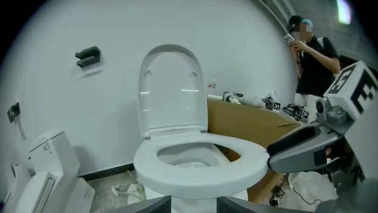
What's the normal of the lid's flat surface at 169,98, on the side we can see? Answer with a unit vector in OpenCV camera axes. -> x=0.31, y=-0.10, z=-0.94
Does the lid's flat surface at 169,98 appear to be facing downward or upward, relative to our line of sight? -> Up.
